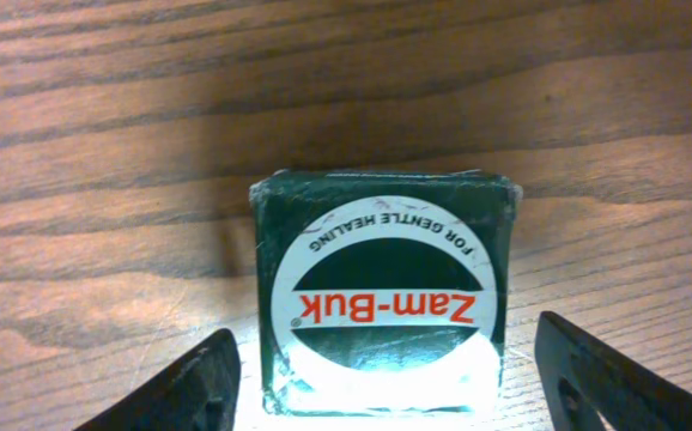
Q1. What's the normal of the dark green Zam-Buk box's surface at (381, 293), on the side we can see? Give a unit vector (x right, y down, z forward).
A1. x=-0.04, y=0.12, z=-0.99

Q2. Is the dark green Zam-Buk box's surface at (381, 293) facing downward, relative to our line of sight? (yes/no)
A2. Yes

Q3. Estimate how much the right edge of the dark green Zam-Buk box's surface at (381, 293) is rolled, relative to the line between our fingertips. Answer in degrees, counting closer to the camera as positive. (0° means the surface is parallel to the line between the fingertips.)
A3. -2

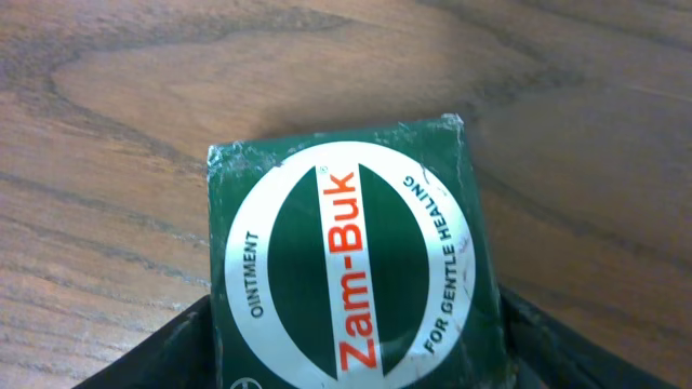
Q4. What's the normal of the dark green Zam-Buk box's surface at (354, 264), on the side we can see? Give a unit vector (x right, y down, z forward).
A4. x=0.01, y=-0.18, z=-0.98

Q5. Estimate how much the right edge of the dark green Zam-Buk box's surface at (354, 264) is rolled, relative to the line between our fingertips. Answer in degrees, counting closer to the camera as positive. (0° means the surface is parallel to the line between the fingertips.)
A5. 0

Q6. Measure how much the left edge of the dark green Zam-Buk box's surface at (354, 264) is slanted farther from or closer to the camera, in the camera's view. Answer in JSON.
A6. {"direction": "closer", "degrees": 2}

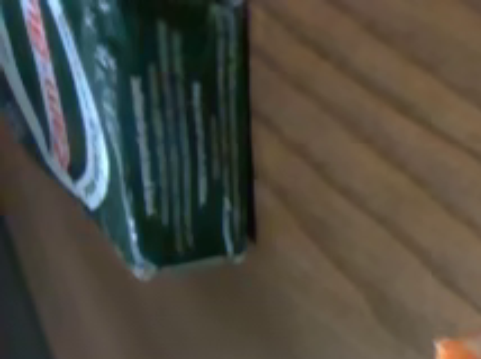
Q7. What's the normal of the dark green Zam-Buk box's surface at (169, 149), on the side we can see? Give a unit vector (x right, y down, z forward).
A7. x=0.34, y=0.47, z=-0.82

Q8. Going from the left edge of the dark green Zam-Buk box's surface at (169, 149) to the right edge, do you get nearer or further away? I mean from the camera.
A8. Further away

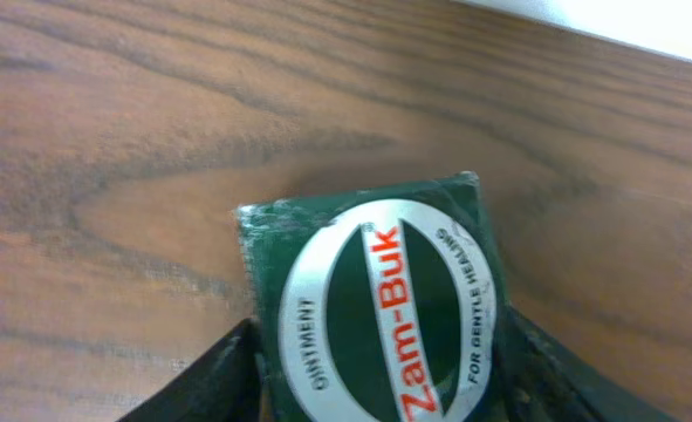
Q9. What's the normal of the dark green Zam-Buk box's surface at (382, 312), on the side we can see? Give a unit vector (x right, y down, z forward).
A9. x=0.10, y=-0.14, z=-0.99

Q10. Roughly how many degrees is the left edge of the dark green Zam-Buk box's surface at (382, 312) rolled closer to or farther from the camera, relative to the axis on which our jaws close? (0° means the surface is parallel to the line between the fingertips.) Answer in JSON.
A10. {"direction": "closer", "degrees": 10}

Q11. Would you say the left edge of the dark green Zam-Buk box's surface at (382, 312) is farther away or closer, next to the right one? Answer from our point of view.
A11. Closer

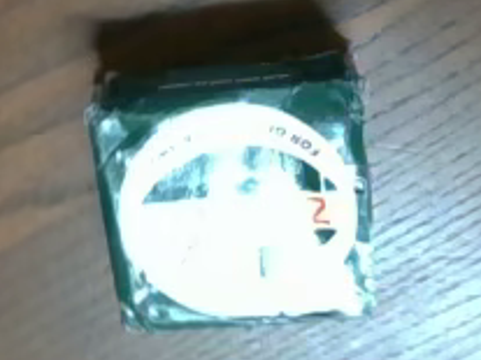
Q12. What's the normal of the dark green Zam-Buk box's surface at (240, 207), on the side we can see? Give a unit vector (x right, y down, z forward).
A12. x=-0.03, y=0.37, z=-0.93

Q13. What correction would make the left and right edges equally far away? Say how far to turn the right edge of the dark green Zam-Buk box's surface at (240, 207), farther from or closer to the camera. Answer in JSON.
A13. {"turn": "farther", "degrees": 2}

